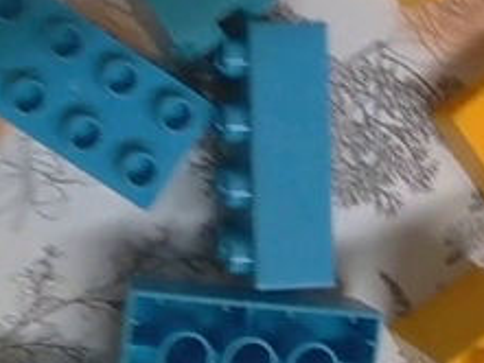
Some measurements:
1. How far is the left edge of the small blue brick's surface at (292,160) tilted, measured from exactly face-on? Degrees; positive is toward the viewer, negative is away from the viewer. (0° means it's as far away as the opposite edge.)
13
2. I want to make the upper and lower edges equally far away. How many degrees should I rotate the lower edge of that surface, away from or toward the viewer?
Turn it toward the viewer by 2 degrees.
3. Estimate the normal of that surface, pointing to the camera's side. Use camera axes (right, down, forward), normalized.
[0.17, 0.06, -0.98]
